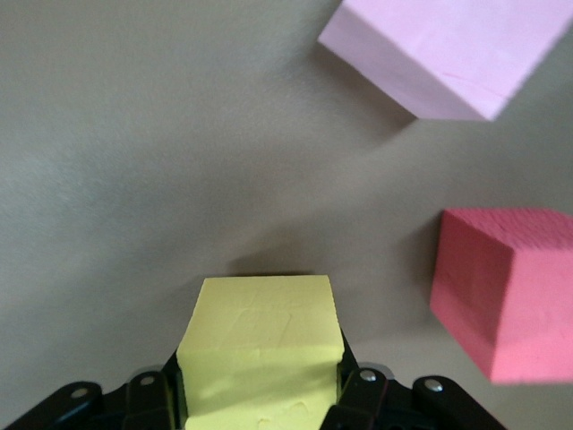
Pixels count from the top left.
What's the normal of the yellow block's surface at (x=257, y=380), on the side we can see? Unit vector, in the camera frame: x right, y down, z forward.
(0.02, 0.16, -0.99)
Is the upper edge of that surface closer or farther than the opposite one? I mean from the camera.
closer
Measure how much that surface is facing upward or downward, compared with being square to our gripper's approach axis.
3 deg down
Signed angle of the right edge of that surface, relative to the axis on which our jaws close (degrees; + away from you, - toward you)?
1
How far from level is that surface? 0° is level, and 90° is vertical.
7 deg
